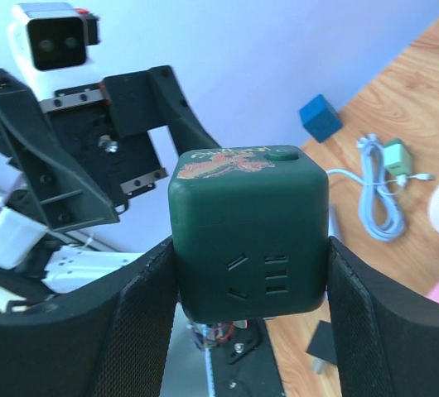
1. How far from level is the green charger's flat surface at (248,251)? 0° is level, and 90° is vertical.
73°
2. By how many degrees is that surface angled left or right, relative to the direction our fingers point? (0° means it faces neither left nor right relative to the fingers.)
Right by 7°
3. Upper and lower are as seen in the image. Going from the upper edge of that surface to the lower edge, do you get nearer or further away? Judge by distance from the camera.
Further away
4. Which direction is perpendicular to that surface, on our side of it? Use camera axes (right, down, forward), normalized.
(-0.04, 0.30, -0.95)
